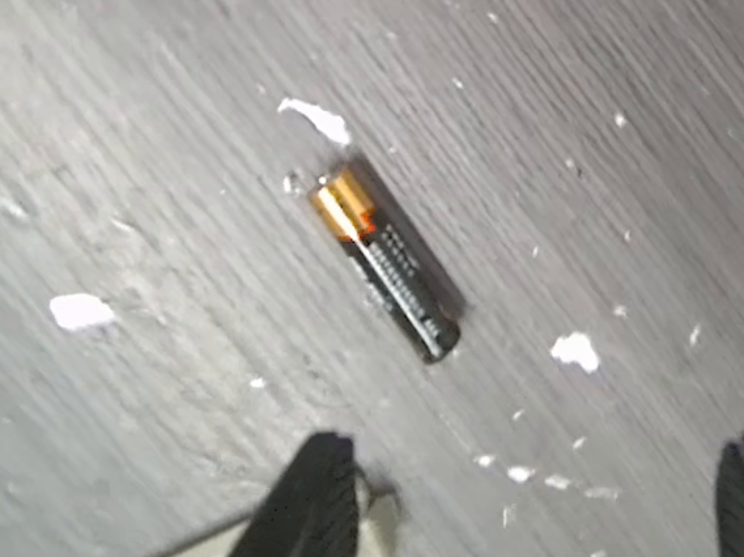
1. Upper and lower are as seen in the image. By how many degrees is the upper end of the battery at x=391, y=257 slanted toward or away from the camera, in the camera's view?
10° toward the camera.
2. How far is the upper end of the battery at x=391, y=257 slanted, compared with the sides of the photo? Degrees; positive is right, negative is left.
-33
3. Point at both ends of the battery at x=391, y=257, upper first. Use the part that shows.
x=333, y=167 and x=451, y=349
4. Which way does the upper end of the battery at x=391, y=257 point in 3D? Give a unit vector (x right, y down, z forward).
x=-0.58, y=-0.80, z=-0.17
